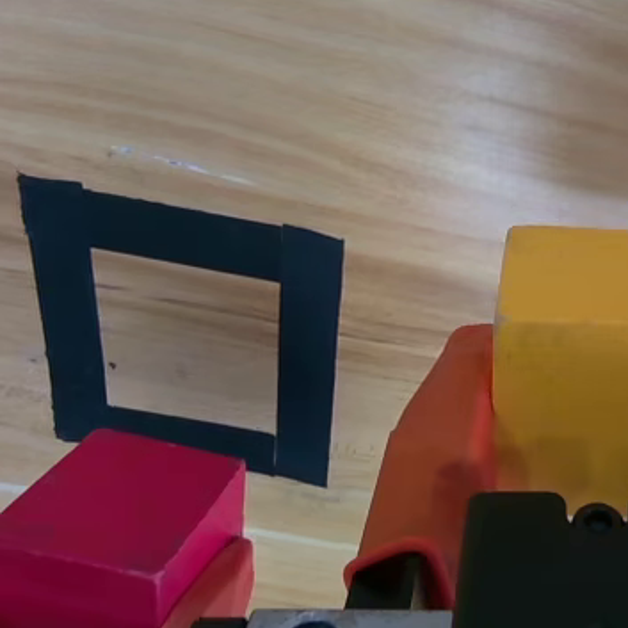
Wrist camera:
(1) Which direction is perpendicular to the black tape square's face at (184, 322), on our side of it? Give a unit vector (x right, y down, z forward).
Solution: x=-0.34, y=0.45, z=-0.83
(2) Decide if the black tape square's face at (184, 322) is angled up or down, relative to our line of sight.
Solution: Down.
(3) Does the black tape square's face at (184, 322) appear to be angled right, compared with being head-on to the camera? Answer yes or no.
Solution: No.
